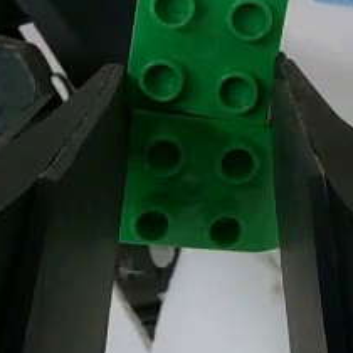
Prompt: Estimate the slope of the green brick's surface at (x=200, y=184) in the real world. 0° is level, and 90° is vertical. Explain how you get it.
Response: Normal (right, down, forward): (0.00, 0.36, -0.93)
Up: (-0.85, 0.02, -0.52)
Result: 61°

